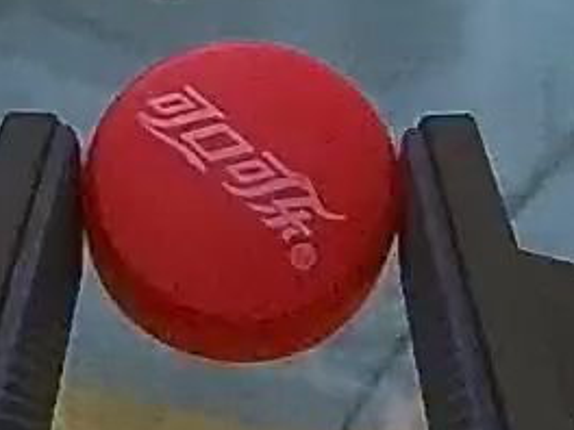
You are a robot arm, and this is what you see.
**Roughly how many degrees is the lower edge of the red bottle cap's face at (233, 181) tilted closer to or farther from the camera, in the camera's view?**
22° closer

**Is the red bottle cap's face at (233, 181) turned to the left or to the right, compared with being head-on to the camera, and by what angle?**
3° right

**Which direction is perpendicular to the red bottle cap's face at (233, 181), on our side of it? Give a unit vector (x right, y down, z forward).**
(0.08, -0.35, -0.93)

